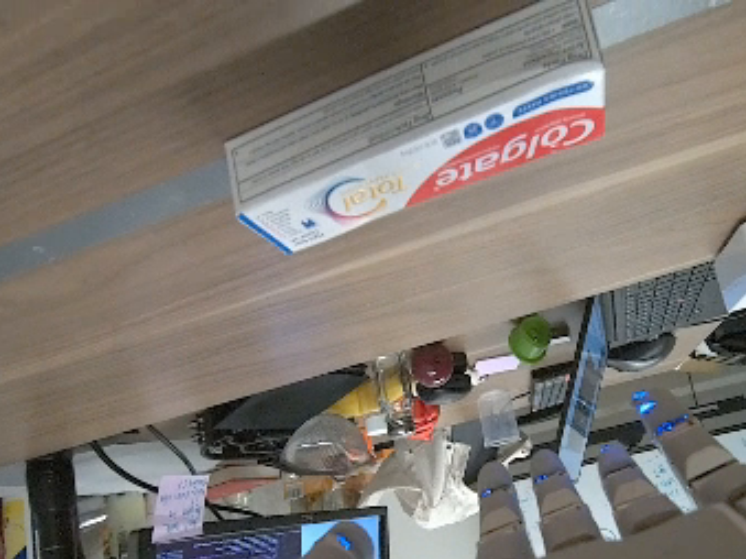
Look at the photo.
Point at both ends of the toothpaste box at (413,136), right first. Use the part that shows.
(601,59) and (235,210)
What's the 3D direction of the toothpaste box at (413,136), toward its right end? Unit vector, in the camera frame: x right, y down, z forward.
(0.90, -0.31, -0.31)
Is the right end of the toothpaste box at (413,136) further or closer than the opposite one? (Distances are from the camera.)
Closer.
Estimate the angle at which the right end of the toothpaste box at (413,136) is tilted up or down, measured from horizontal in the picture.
Up by 22°.
